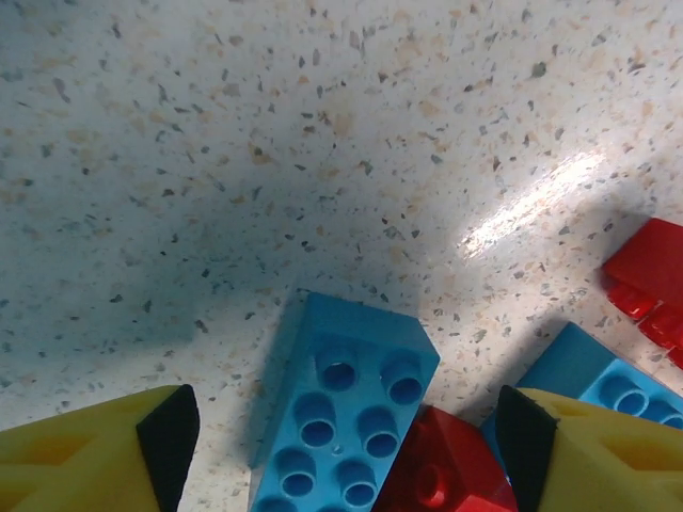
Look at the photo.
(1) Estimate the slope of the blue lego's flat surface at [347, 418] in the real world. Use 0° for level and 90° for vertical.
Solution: 2°
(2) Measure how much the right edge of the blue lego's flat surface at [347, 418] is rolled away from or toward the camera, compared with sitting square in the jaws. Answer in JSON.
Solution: {"direction": "away", "degrees": 6}
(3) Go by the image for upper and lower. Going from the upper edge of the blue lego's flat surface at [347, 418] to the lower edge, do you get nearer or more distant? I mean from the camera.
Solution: more distant
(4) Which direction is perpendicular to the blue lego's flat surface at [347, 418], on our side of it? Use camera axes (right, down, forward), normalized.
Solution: [0.08, 0.31, -0.95]
